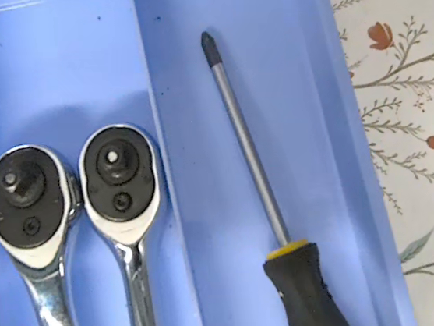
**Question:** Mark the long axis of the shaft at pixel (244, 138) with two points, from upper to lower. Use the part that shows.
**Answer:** (203, 32) and (285, 244)

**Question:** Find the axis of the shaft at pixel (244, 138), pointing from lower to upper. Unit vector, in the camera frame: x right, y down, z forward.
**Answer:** (-0.36, -0.91, 0.19)

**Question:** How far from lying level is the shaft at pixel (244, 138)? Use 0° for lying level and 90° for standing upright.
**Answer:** 3°

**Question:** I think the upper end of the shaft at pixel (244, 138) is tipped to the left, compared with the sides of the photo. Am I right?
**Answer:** yes

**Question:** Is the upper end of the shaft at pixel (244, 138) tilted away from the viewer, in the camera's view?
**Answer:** yes

